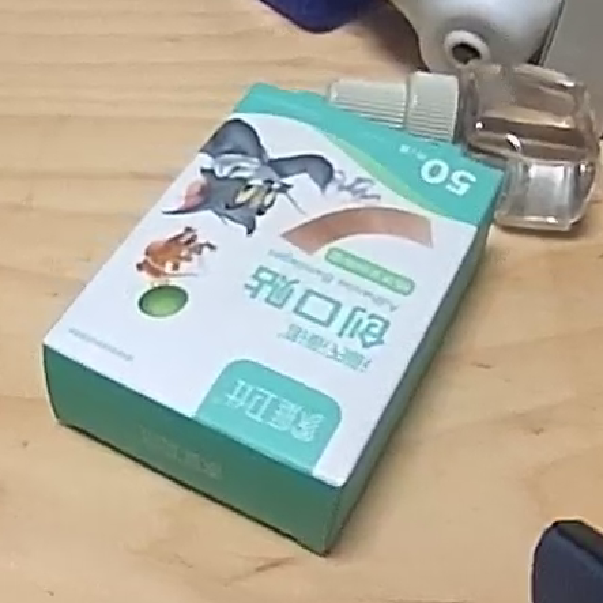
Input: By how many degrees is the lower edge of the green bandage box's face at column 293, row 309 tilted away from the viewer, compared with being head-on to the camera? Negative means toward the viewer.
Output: -38
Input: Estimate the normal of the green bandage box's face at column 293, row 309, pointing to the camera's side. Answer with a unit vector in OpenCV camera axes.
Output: x=0.09, y=-0.62, z=-0.78
